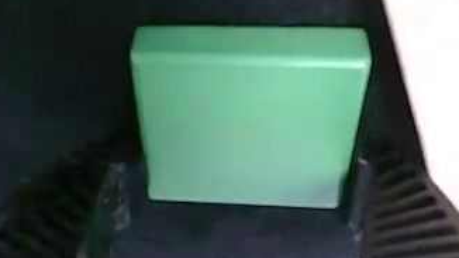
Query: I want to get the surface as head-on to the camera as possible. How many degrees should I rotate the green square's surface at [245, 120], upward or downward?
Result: turn it upward by 46°
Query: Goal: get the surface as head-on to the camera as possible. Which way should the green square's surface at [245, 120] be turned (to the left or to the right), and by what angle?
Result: turn it to the right by 2°
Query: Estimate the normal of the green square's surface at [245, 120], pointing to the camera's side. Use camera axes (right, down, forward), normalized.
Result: x=-0.04, y=0.73, z=-0.68
